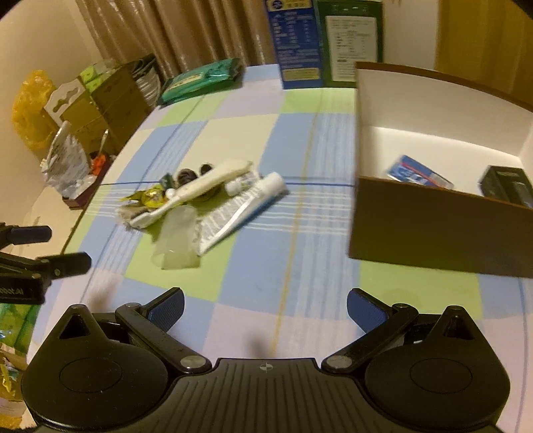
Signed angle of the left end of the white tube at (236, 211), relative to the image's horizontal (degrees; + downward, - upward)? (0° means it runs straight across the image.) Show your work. Ends: left (191, 244); right (282, 178)
Result: 36
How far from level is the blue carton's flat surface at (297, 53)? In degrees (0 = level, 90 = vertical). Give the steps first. Normal (right, down, forward): x=-0.15, y=0.81, z=-0.56
Up: x=-0.20, y=-0.57, z=-0.80
Result: 89°
